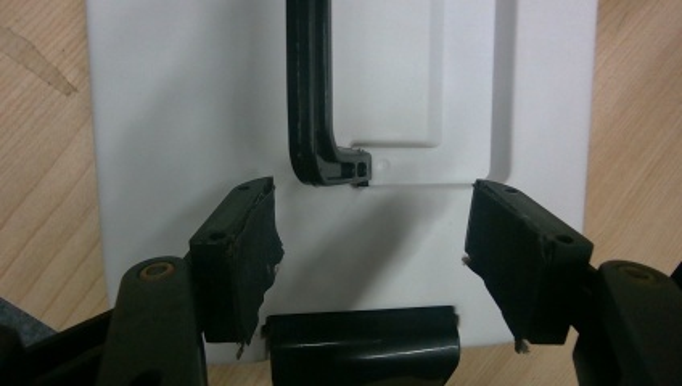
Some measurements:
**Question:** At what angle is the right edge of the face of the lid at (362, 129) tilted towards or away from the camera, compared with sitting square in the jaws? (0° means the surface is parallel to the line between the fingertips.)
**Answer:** 6 degrees away.

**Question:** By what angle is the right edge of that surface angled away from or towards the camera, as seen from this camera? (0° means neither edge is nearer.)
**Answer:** 9 degrees away.

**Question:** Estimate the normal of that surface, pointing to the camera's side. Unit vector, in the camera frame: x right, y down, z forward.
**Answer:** x=0.10, y=0.08, z=-0.99

